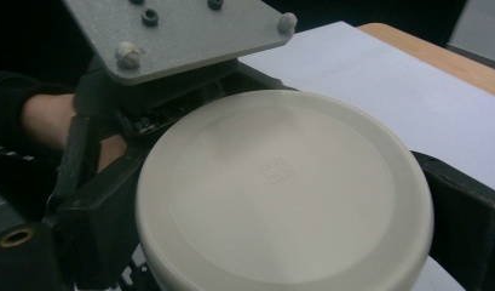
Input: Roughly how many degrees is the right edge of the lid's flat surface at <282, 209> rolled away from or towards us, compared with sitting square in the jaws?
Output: 2° towards.
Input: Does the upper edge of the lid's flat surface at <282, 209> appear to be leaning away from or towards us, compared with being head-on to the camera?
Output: Away.
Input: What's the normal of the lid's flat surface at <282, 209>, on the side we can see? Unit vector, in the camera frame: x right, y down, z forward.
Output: (-0.02, -0.66, -0.75)
